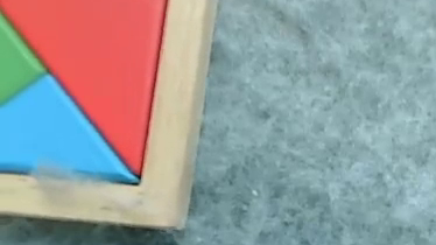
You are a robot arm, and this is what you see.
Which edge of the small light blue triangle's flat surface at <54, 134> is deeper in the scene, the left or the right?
the left edge
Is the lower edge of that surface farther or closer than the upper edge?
closer
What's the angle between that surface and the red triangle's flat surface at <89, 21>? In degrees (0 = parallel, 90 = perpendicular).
2°
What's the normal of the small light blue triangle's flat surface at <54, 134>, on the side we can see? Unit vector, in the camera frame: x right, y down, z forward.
[-0.22, -0.26, -0.94]
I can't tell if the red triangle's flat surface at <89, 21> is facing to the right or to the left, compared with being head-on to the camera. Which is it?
to the left
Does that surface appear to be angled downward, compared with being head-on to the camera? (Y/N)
N
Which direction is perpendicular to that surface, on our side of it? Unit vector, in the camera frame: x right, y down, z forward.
[-0.19, -0.29, -0.94]
